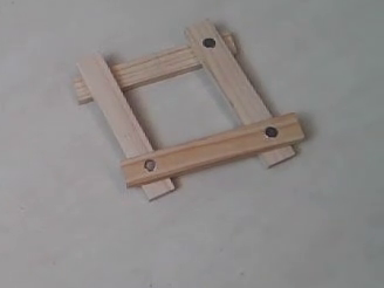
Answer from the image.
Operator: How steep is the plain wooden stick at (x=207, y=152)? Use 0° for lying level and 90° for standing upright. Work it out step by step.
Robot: Ends: left (x=123, y=174); right (x=301, y=126)
Axis, right to left (right, down, forward): (-0.94, 0.24, -0.24)
Up: (0.12, -0.47, -0.88)
Result: 1 degree
